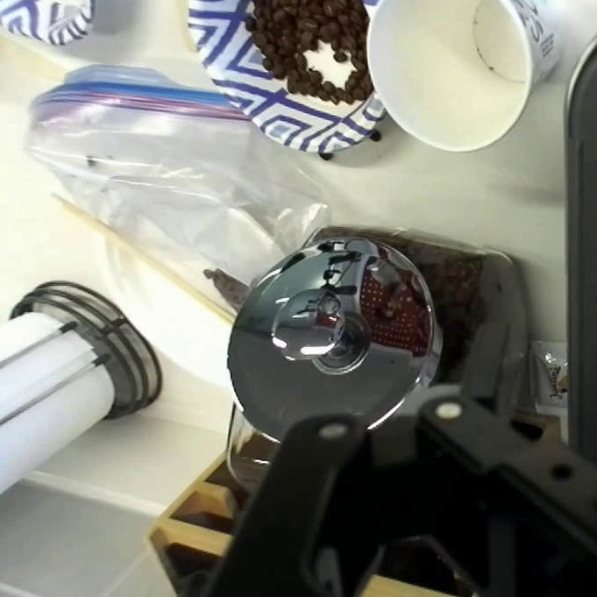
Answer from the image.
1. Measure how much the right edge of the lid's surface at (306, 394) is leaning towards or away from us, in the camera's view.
Towards by 25°
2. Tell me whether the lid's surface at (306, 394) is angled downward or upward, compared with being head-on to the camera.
Up
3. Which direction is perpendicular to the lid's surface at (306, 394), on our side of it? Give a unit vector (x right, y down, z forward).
[-0.42, -0.28, -0.86]
